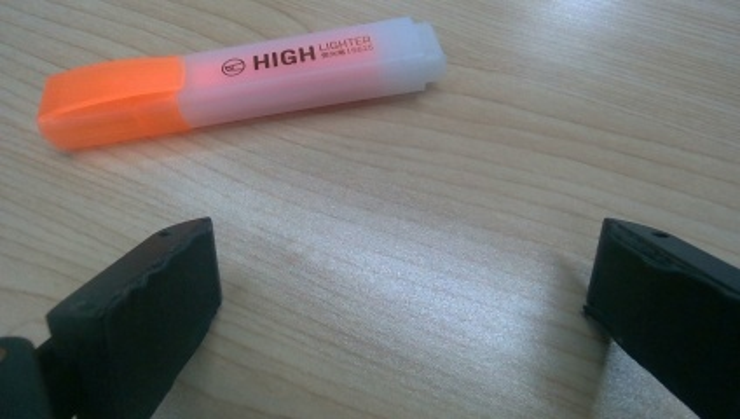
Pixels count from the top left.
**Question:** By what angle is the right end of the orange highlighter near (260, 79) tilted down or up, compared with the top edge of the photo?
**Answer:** Up by 9°

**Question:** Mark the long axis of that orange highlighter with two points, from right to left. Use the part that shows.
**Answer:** (444, 48) and (33, 117)

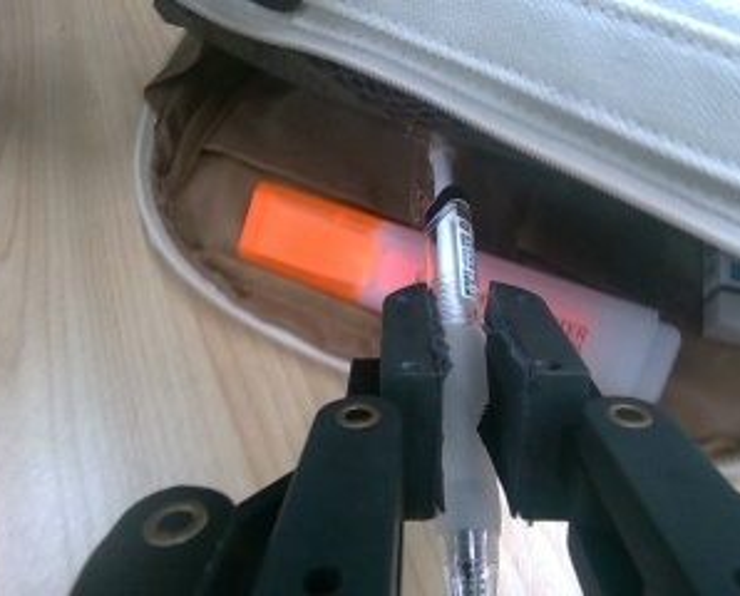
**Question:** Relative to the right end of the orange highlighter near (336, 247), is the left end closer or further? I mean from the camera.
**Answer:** Further

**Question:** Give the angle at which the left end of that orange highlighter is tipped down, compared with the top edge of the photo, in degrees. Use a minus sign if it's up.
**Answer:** -20

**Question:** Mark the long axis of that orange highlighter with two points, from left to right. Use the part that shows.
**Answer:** (247, 216) and (420, 277)

